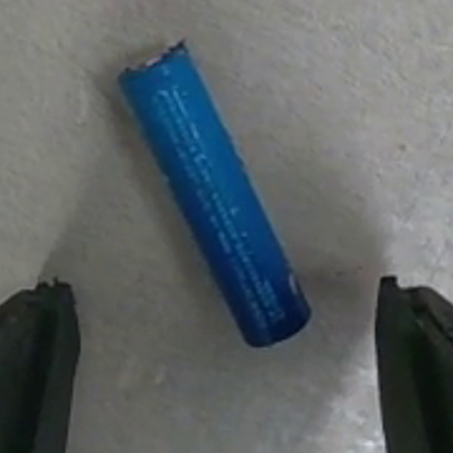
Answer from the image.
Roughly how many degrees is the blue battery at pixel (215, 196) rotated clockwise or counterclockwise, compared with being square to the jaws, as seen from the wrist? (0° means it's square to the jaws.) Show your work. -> Ends: upper (150, 56); lower (282, 339)
Axis, lower to upper (right, down, forward): x=-0.40, y=-0.85, z=-0.35
Fingers: x=0.01, y=-0.81, z=0.58
Result: counterclockwise by 27 degrees
